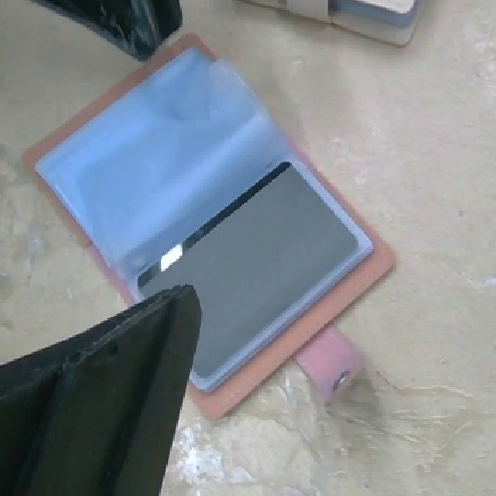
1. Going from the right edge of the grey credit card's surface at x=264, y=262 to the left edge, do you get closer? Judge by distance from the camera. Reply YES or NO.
NO
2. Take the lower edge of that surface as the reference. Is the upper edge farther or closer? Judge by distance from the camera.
farther
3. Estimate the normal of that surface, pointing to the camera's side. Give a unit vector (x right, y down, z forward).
x=-0.23, y=-0.22, z=-0.95
